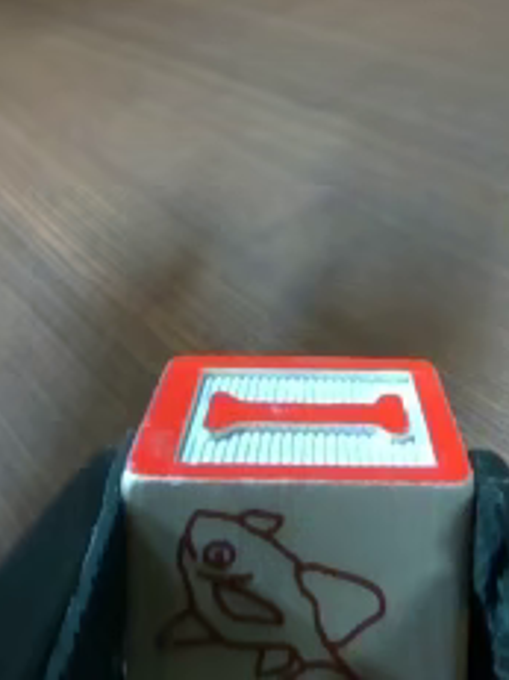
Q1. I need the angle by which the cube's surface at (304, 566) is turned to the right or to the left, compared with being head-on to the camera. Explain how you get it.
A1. Normal (right, down, forward): [-0.05, 0.35, -0.94]
Result: 0°

